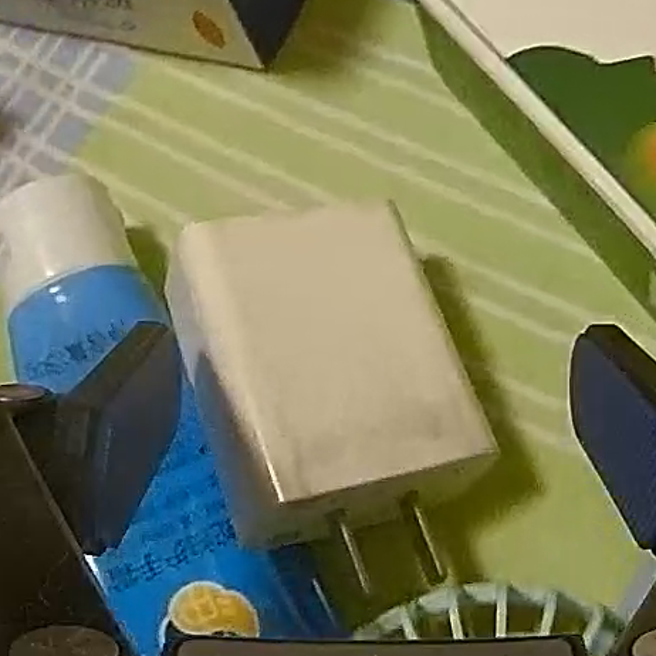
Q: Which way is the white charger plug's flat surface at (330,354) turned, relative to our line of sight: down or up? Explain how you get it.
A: Normal (right, down, forward): (0.14, -0.45, -0.88)
Result: up
